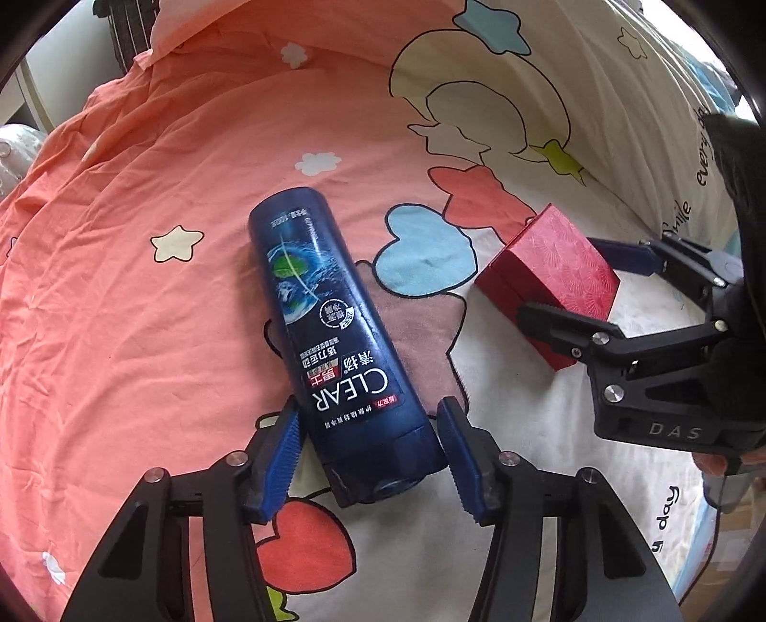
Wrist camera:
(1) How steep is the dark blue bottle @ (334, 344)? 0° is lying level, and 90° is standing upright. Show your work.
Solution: Ends: upper (281, 191); lower (395, 494)
Axis, lower to upper (right, down, forward): (-0.38, -0.88, 0.28)
Up: (0.18, -0.36, -0.91)
Result: 1 degree
